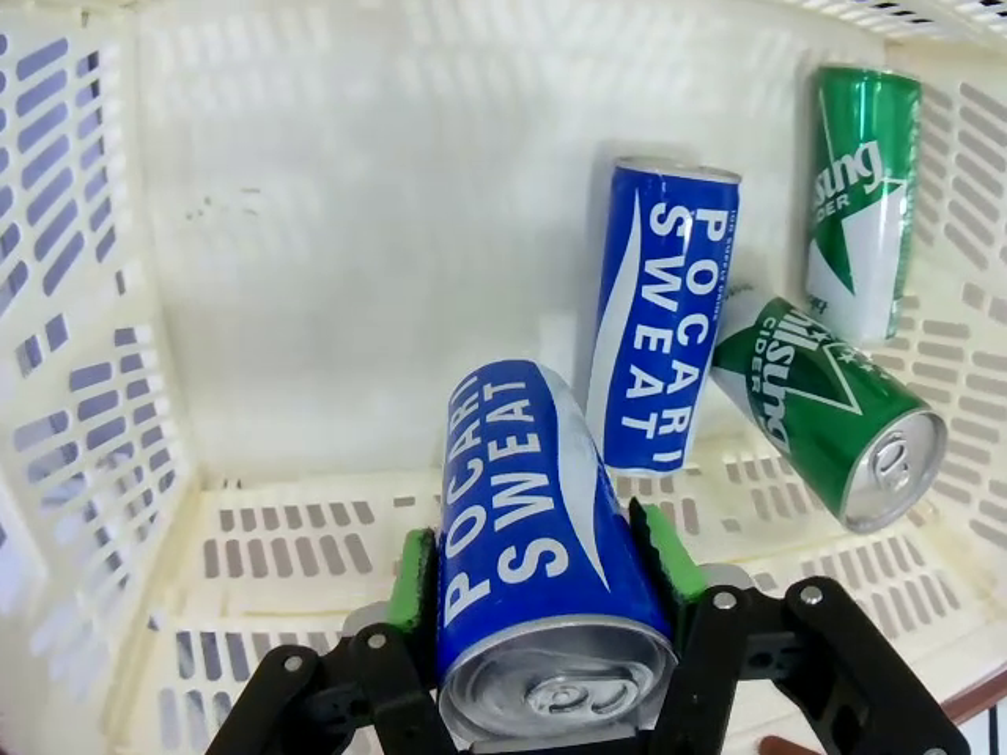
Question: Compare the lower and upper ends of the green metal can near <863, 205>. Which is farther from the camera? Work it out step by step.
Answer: Ends: upper <861, 68>; lower <851, 342>
Axis, lower to upper (right, down, forward): x=-0.11, y=-0.90, z=-0.42
Result: Lower.

